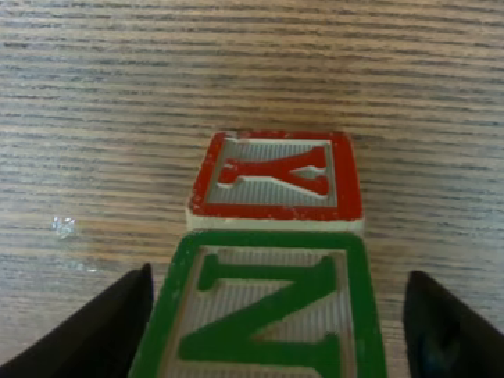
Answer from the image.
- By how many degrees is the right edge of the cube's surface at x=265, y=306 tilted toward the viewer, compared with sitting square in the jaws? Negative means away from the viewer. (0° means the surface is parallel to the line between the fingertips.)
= 1
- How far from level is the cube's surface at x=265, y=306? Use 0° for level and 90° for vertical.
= 86°
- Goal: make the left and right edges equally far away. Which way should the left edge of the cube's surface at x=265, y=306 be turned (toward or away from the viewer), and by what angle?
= turn it 3° toward the viewer
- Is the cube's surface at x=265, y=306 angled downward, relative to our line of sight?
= no
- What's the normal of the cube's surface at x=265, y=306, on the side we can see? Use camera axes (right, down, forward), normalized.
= [-0.05, -0.77, -0.64]
